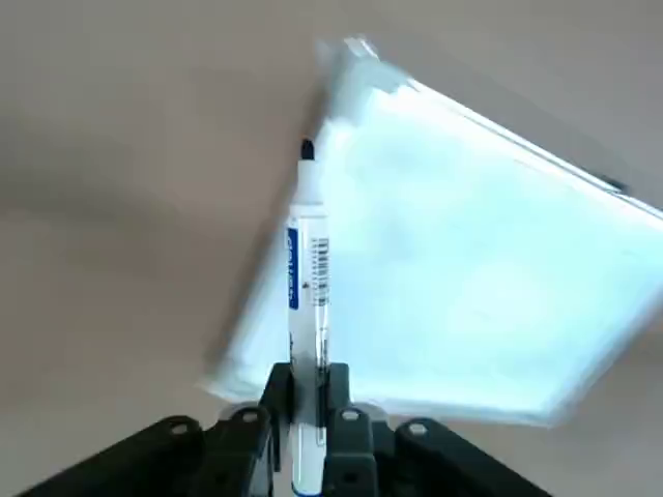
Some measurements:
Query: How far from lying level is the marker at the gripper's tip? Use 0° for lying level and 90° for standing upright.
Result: 28°
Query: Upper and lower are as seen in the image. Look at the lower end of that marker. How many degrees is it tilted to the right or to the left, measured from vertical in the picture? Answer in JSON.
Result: {"direction": "none", "degrees": 0}
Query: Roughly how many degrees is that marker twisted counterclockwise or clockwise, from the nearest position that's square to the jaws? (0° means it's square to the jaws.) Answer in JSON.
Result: {"direction": "none", "degrees": 0}
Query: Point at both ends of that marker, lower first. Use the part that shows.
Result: (308, 496) and (307, 139)
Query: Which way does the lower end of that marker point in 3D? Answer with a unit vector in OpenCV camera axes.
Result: x=0.00, y=1.00, z=0.02
